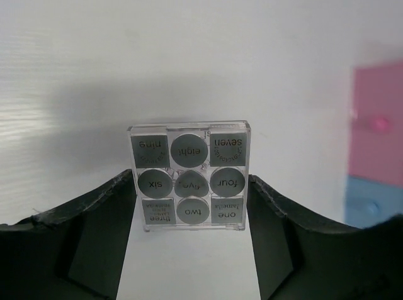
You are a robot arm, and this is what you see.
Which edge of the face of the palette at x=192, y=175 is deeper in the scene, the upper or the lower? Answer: Lower.
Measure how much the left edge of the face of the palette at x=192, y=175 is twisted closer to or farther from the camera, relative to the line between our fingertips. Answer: 0 degrees.
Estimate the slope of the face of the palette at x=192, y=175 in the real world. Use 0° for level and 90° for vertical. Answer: 33 degrees.
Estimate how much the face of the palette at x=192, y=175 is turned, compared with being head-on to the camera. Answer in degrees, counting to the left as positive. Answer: 3
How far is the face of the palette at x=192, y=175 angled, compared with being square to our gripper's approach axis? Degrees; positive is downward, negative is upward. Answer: -26
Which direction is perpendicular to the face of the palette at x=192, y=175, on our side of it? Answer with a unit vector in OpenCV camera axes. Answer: [-0.01, 0.40, -0.92]
